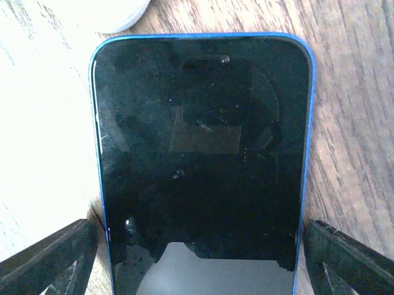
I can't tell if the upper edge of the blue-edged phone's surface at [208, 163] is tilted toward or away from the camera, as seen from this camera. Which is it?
Toward.
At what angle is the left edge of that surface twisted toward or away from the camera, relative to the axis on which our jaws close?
0°.
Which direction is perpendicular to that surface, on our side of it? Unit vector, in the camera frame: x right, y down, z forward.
(-0.02, 0.22, -0.98)
